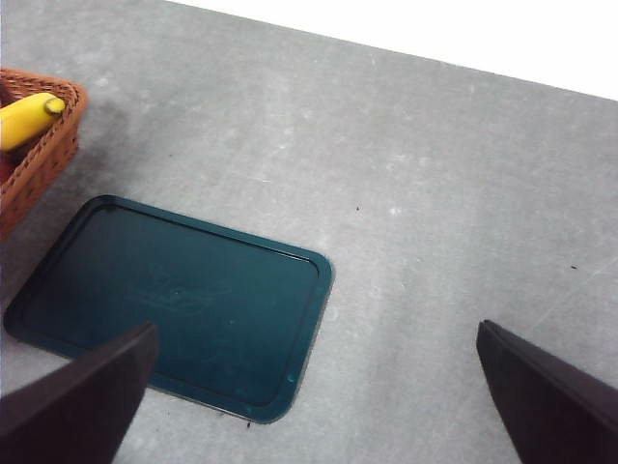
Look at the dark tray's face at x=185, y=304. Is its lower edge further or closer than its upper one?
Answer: Closer.
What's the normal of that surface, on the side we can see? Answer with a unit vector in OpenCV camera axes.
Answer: [0.03, -0.54, -0.84]
